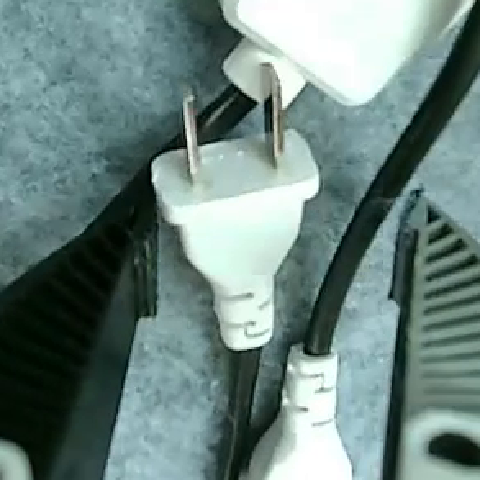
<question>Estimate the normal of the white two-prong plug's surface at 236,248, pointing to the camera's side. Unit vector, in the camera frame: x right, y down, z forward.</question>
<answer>x=0.23, y=0.69, z=-0.68</answer>
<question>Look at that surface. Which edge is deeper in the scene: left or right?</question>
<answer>The right edge</answer>
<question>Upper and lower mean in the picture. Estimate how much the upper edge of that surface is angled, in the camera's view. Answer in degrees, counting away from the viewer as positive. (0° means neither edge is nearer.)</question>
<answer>-46</answer>
